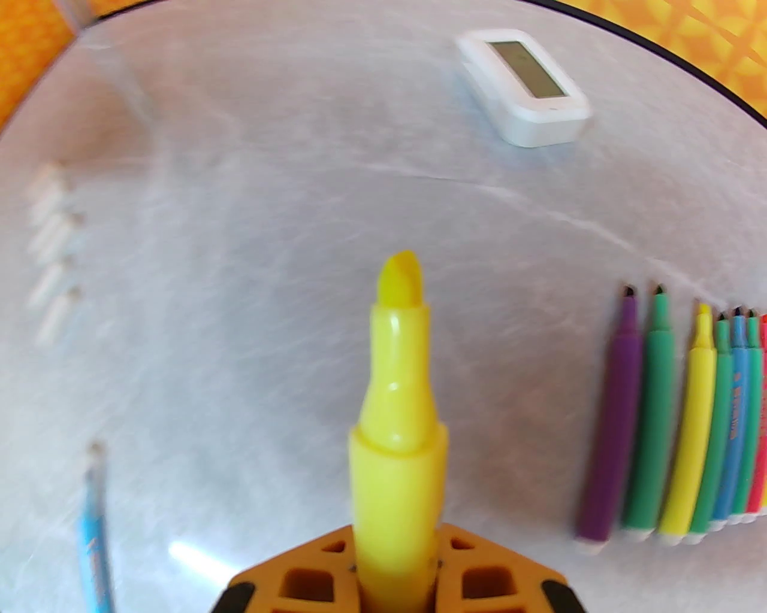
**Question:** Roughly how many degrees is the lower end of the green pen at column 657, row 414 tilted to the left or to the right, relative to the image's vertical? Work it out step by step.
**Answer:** Ends: lower column 636, row 540; upper column 657, row 285
Result: Left by 5 deg

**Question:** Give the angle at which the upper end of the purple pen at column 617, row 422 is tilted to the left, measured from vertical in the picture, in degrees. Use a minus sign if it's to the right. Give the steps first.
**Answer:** Ends: upper column 628, row 286; lower column 586, row 552
Result: -9

